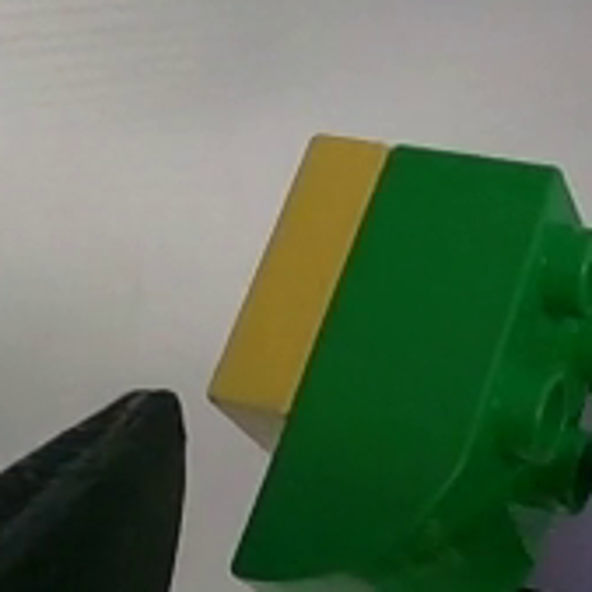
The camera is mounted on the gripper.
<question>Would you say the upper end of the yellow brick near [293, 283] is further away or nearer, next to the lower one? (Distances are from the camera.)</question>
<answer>further away</answer>
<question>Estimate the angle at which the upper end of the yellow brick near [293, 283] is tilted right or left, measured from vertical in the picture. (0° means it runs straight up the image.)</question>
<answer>right by 22 degrees</answer>
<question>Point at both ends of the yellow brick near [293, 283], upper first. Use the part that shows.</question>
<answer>[354, 133] and [233, 434]</answer>
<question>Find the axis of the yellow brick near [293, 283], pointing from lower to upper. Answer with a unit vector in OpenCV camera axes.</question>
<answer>(0.35, -0.89, 0.27)</answer>
